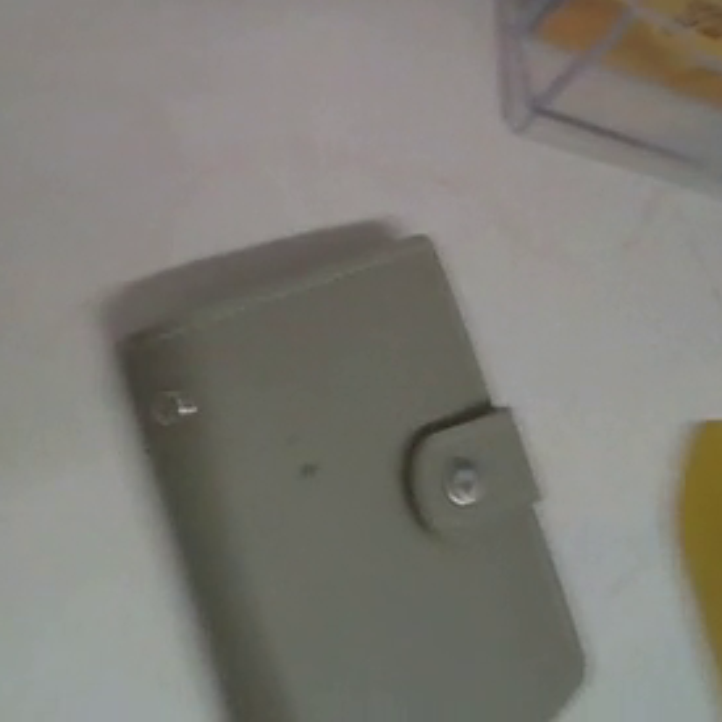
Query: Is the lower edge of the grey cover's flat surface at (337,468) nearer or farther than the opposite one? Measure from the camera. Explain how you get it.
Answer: Normal (right, down, forward): (0.48, -0.25, -0.84)
Result: nearer
